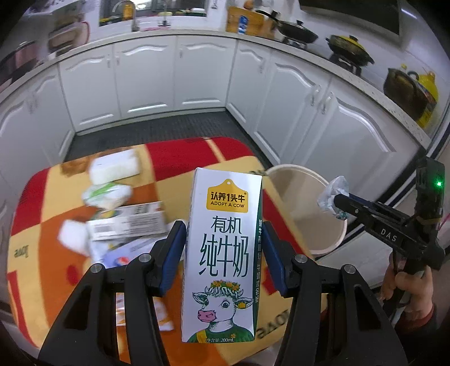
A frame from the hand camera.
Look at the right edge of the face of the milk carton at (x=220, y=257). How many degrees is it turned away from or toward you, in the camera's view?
6° away from me
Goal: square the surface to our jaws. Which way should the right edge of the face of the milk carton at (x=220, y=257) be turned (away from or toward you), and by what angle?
turn it 5° toward me
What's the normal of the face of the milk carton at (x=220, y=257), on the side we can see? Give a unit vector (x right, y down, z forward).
[0.12, -0.46, -0.88]
